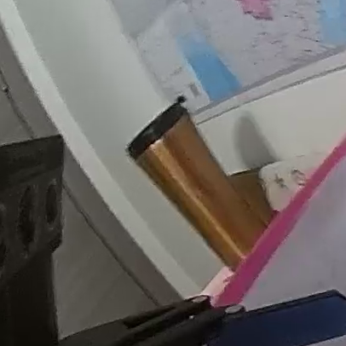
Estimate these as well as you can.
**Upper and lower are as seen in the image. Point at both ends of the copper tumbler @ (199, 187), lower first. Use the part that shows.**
(250, 252) and (151, 121)

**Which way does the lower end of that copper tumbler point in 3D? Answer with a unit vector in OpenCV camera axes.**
x=0.62, y=0.75, z=0.20

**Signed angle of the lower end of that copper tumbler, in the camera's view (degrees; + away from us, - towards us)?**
15

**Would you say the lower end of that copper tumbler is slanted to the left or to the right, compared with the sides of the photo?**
right

